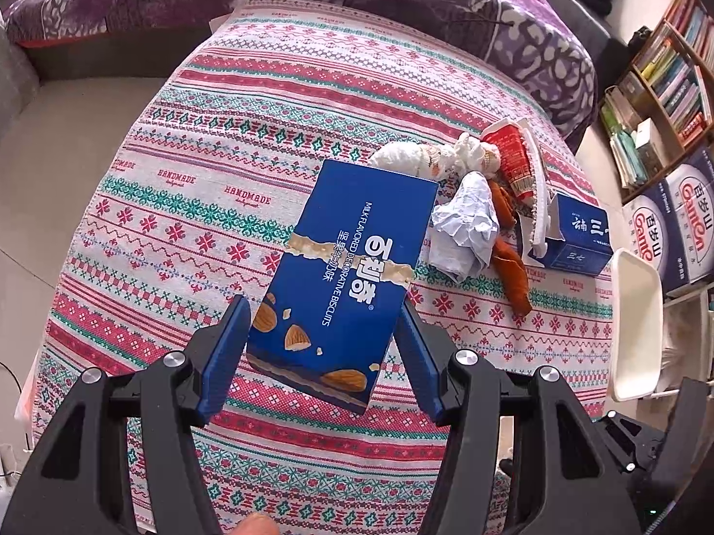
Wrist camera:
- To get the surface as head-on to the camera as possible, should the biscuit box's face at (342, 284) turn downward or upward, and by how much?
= turn it down by 10°
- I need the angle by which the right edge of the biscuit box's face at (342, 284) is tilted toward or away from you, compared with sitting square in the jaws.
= toward by 13°
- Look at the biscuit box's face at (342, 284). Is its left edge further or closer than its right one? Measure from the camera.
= further
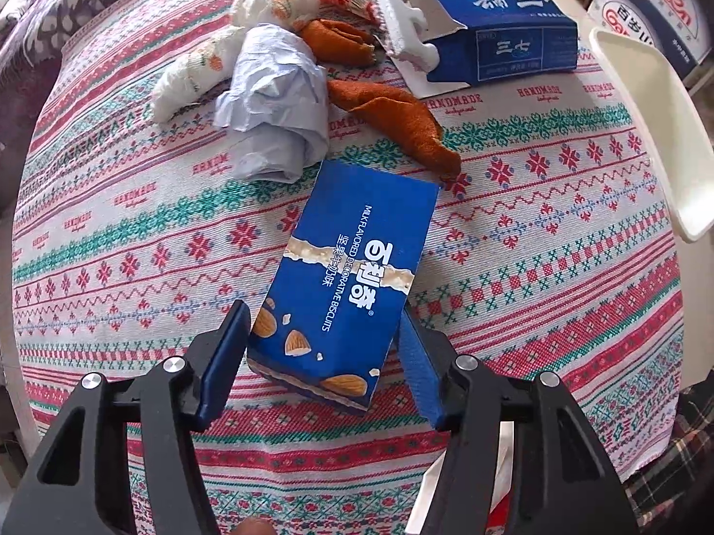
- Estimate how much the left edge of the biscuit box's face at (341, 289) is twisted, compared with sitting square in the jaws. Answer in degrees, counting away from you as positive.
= 13
